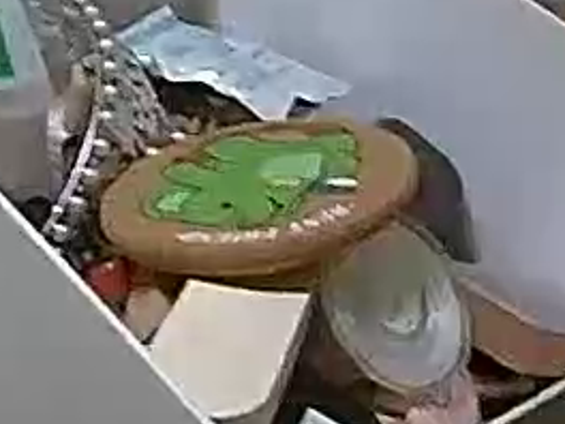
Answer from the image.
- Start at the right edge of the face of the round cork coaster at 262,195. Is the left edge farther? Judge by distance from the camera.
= Yes
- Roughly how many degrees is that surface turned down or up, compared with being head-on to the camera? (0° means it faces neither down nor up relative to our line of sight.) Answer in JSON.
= {"direction": "up", "degrees": 67}
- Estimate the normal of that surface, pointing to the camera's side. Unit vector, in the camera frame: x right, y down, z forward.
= [-0.12, -0.91, -0.41]
